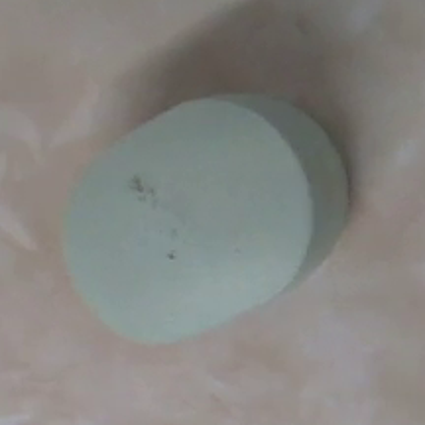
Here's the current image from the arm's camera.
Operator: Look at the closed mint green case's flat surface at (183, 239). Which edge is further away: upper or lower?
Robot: the lower edge
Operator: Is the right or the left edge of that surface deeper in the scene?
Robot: the left edge
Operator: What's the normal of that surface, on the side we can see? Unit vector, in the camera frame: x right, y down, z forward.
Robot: [-0.52, 0.22, -0.82]
